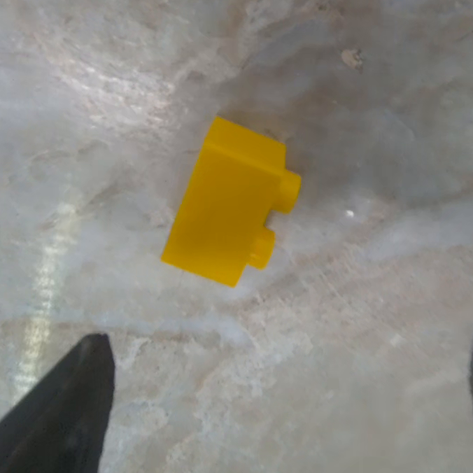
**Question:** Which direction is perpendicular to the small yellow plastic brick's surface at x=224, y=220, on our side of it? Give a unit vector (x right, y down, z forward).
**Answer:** [-0.12, 0.56, -0.82]

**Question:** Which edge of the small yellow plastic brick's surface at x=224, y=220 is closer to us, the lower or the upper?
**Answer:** upper

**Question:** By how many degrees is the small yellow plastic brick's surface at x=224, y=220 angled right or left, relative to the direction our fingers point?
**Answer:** left by 1°

